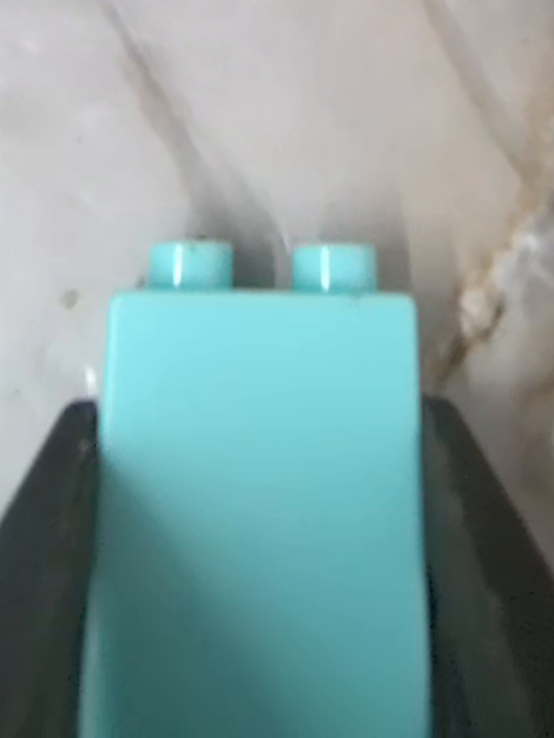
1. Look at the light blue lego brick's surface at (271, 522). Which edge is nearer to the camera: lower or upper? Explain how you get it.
Normal (right, down, forward): x=0.02, y=0.11, z=-0.99
Result: upper
